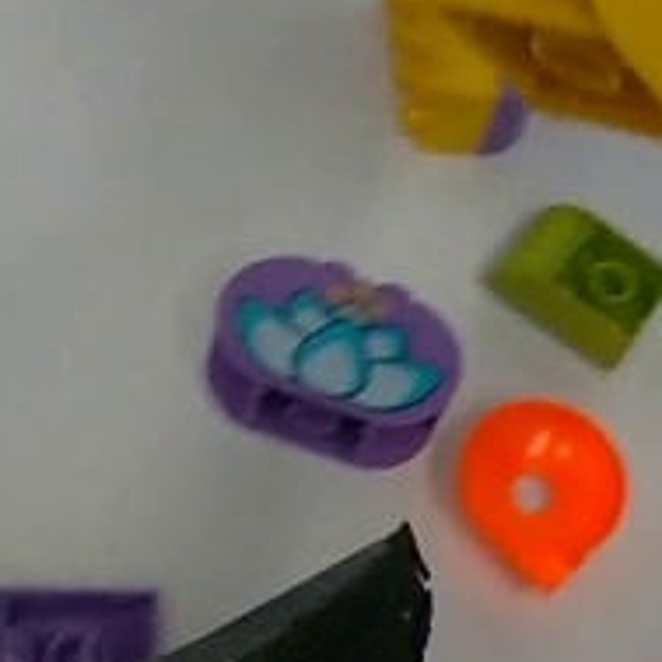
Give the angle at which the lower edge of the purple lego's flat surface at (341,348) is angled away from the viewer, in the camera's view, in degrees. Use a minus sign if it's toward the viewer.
-28

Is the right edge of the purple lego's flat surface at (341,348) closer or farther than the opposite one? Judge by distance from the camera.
farther

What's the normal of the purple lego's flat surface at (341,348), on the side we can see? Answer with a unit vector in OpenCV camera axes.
[0.15, -0.47, -0.87]

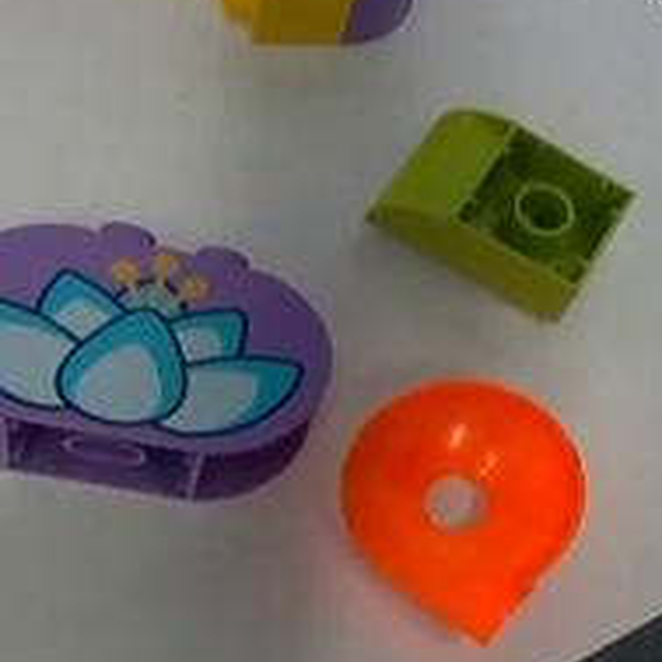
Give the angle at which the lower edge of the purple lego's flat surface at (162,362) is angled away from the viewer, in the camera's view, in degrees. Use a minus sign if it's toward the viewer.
-22

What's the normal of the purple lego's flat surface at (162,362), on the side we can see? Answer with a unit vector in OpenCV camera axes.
[0.14, -0.39, -0.91]

